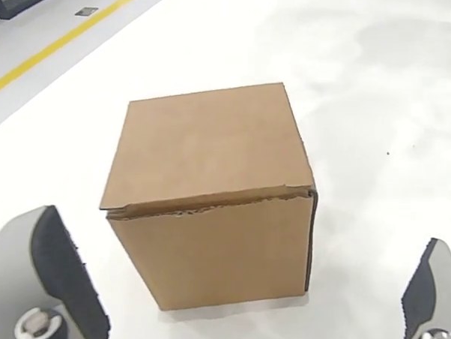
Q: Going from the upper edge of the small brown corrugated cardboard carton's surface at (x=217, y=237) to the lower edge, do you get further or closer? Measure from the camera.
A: Further
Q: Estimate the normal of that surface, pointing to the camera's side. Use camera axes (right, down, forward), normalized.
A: x=0.05, y=0.62, z=-0.78
